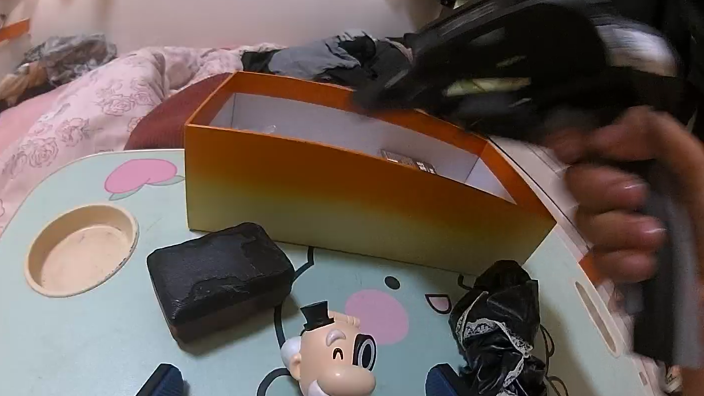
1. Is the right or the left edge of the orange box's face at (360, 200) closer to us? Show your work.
Normal (right, down, forward): x=0.13, y=0.59, z=-0.80
Result: Left
